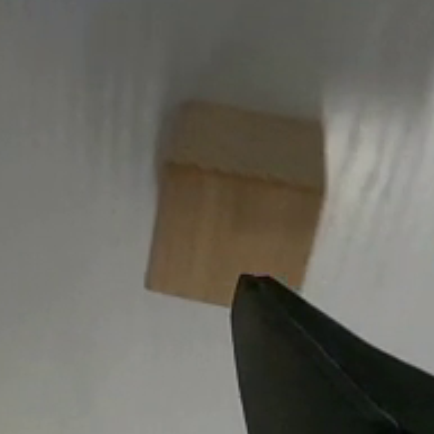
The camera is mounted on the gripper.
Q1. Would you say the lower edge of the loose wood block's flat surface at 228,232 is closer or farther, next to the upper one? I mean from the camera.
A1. farther

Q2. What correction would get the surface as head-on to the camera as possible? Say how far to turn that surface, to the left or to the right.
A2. turn it 4 deg right

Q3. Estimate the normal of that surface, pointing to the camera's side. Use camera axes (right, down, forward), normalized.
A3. x=-0.08, y=0.46, z=-0.88

